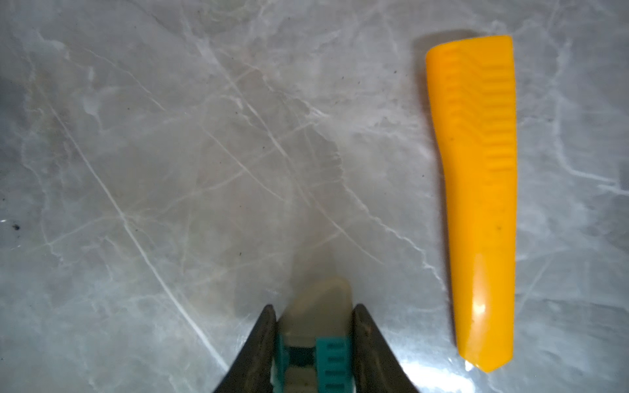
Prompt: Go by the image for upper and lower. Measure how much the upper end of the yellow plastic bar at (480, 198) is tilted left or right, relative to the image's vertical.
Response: 2° left.

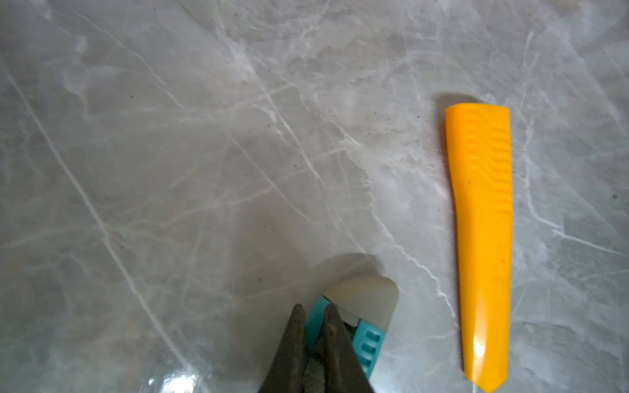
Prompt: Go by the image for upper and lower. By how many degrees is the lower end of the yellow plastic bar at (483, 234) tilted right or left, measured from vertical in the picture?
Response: 2° right.

